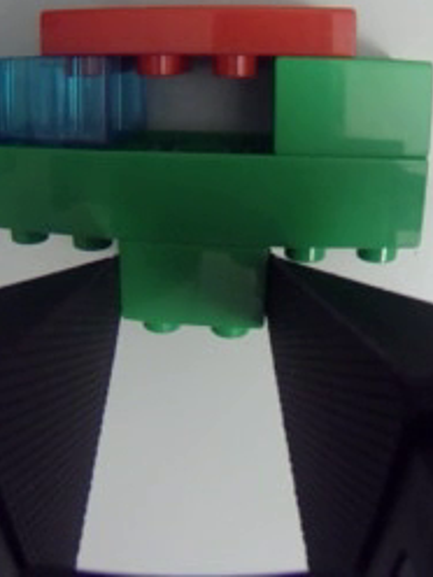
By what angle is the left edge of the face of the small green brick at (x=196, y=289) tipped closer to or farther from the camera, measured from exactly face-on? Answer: 4° farther
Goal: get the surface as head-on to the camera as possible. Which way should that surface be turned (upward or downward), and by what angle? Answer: turn it 27° up
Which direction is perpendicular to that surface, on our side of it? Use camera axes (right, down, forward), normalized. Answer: x=-0.03, y=0.45, z=-0.89
